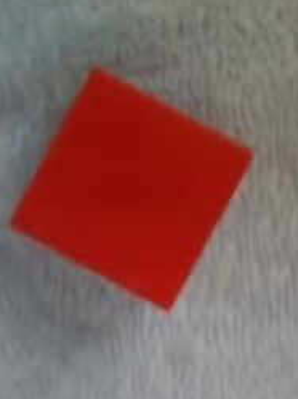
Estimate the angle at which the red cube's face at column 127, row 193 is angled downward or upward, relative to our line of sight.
Downward by 1°
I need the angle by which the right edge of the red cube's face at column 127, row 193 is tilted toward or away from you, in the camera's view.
0°
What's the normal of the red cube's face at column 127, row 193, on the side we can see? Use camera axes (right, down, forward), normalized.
[0.02, 0.03, -1.00]
